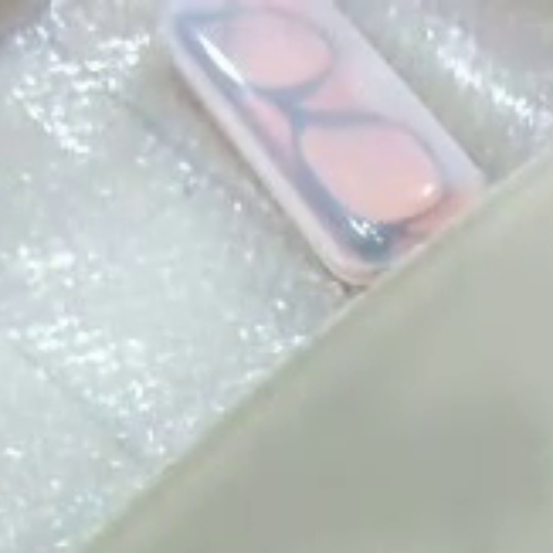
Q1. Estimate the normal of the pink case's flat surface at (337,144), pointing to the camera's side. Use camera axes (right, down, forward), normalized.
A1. [-0.13, -0.54, -0.83]

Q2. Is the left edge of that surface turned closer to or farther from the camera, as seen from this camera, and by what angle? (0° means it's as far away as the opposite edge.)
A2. 6 degrees farther

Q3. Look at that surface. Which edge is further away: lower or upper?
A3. upper

